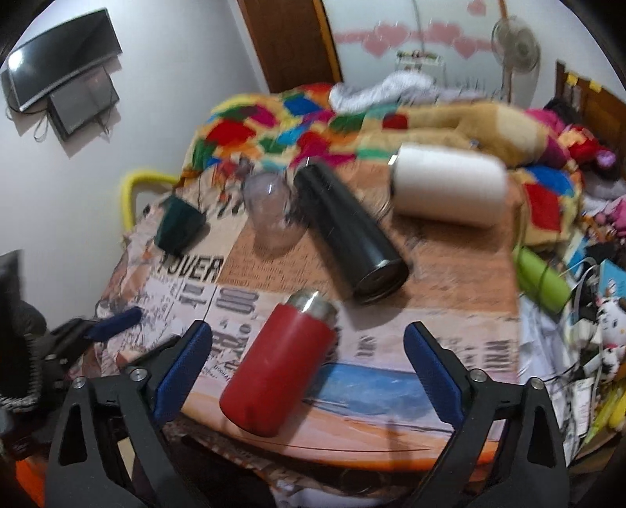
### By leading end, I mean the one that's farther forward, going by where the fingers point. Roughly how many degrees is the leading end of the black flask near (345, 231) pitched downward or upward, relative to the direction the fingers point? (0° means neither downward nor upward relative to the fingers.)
31° up

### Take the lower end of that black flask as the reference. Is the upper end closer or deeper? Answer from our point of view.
deeper

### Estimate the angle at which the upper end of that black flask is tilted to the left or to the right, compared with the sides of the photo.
36° left

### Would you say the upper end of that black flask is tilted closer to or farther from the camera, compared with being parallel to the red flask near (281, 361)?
farther

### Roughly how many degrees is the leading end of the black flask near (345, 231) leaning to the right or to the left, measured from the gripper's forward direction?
22° left

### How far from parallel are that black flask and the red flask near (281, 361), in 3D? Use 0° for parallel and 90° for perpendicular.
49°

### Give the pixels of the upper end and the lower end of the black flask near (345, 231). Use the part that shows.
(297, 168) and (390, 295)

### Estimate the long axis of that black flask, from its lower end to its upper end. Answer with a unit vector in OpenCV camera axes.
[-0.35, -0.67, 0.66]

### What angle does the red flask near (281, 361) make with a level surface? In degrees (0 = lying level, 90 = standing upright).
1°

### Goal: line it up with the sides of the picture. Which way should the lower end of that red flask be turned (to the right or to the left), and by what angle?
turn it 29° right

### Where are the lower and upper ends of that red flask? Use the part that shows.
(242, 429) and (319, 291)

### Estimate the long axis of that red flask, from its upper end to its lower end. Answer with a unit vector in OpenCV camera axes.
[-0.45, 0.78, -0.44]

